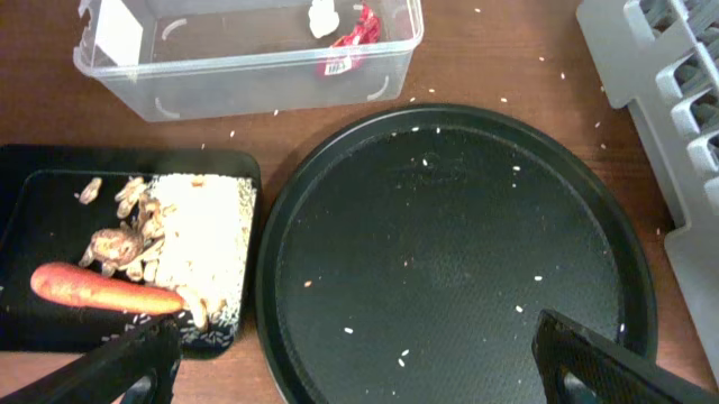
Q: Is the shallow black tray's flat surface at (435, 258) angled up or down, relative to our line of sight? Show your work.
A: Normal (right, down, forward): [0.02, -0.35, -0.94]
Result: Up
